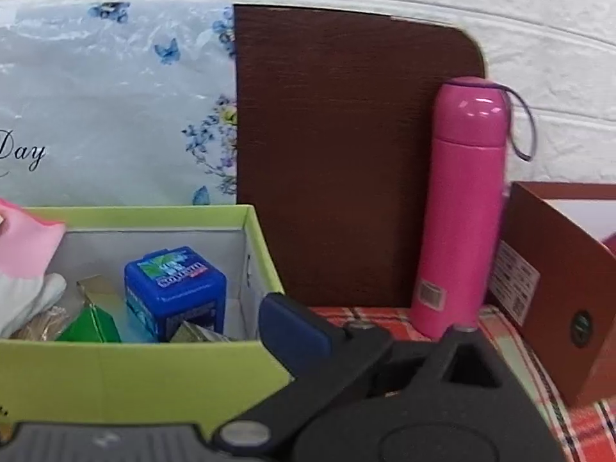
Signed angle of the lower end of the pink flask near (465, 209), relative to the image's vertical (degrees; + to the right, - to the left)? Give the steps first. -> Ends: lower (440, 340); upper (473, 76)
Result: -7
